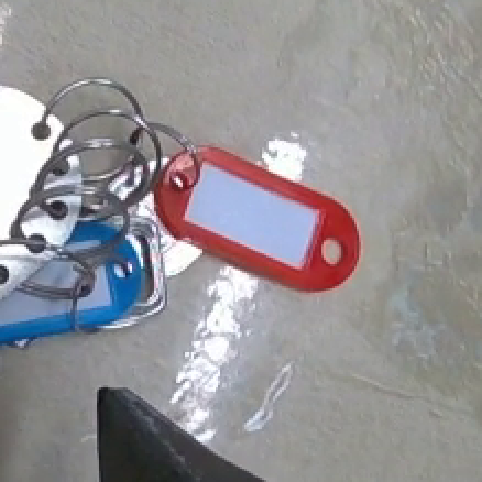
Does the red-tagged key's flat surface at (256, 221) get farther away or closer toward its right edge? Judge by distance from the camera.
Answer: Farther away.
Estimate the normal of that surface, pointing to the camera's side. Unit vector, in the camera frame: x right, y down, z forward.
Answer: (0.43, -0.10, -0.90)
